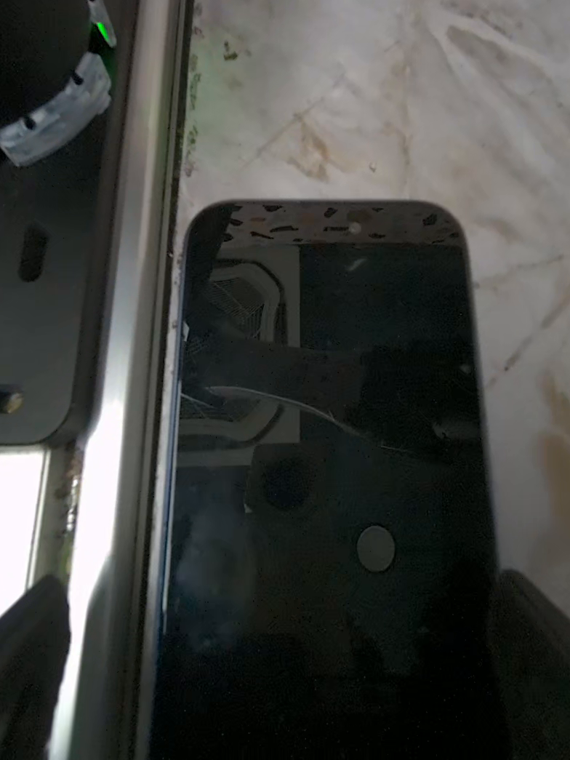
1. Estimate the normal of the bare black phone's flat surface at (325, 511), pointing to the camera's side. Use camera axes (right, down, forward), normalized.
(-0.03, -0.20, -0.98)
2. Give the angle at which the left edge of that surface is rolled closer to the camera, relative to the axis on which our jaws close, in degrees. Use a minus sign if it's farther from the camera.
-2
